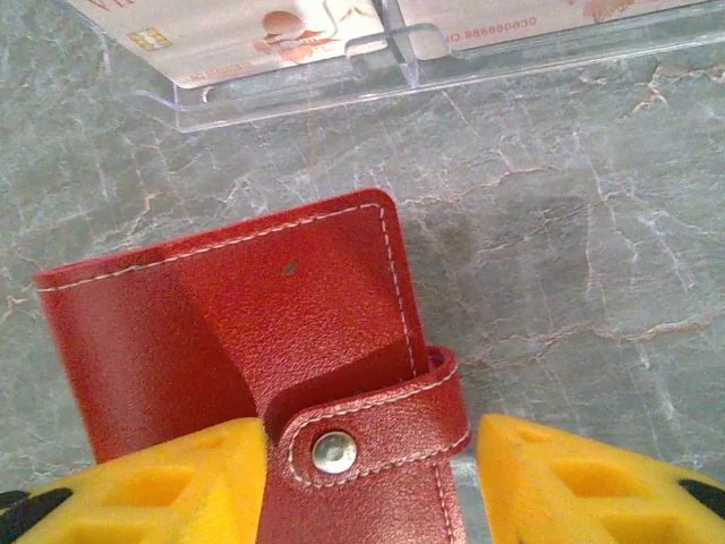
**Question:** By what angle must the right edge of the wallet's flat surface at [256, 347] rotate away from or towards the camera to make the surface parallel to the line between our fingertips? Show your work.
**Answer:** Normal (right, down, forward): [0.10, 0.09, -0.99]
Line between the fingertips: [1.00, 0.00, -0.01]
Result: turn it 6° towards the camera

